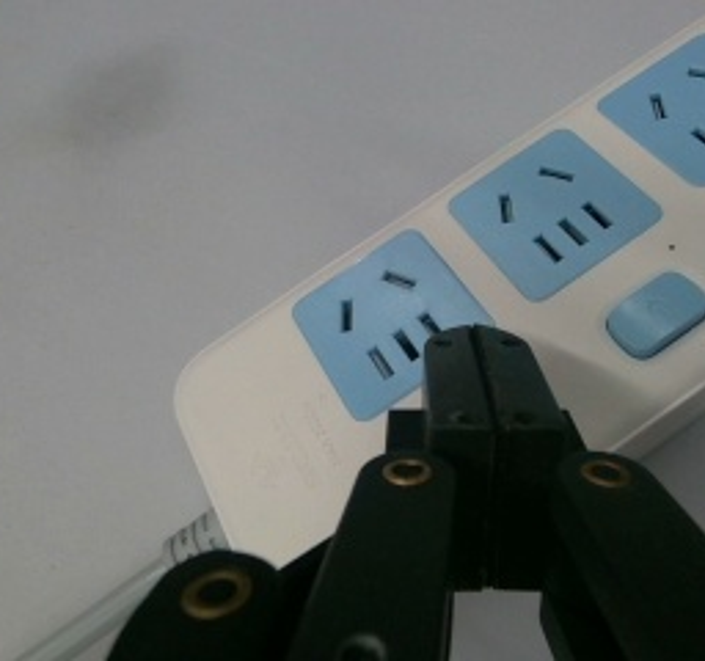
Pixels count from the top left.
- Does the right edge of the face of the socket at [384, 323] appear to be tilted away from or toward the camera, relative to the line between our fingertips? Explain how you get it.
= Normal (right, down, forward): x=-0.33, y=-0.43, z=-0.84
Line between the fingertips: x=1.00, y=0.01, z=-0.09
Result: toward
